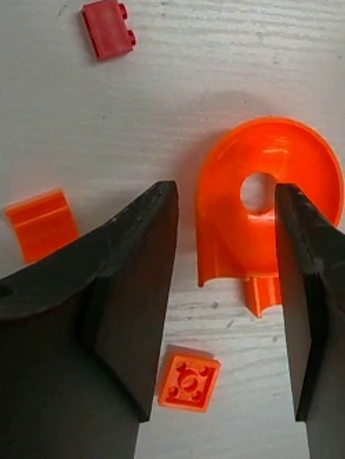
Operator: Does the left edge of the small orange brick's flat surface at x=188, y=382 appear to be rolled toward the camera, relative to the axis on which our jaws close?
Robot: yes
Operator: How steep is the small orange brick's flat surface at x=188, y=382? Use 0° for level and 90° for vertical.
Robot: 4 degrees
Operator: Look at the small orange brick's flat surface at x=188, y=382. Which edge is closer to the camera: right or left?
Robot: the left edge
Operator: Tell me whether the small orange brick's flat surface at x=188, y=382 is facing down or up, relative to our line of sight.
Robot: down
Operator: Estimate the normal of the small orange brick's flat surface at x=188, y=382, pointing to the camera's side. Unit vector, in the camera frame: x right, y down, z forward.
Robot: x=0.24, y=0.14, z=-0.96
